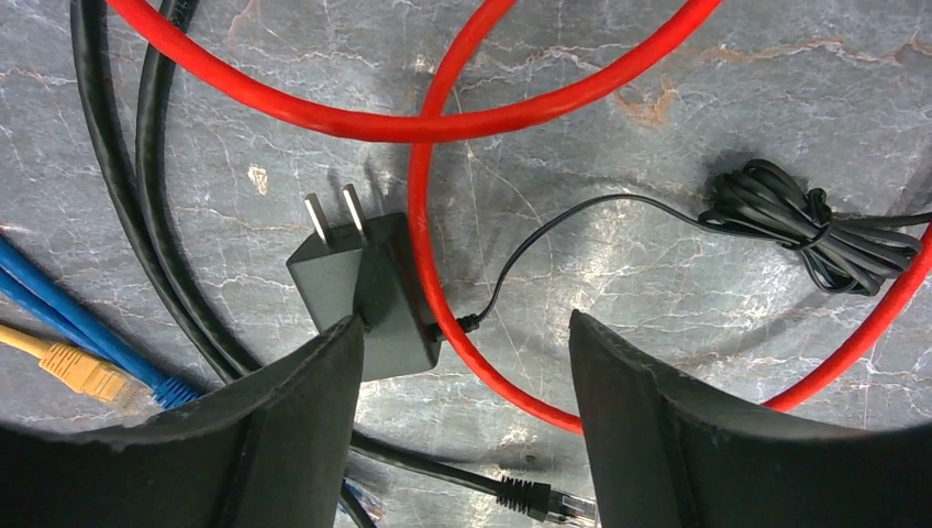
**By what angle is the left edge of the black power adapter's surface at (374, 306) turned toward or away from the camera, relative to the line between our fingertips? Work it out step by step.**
Normal (right, down, forward): x=-0.06, y=0.42, z=-0.91
Line between the fingertips: x=1.00, y=0.00, z=-0.01
Result: 3 degrees away

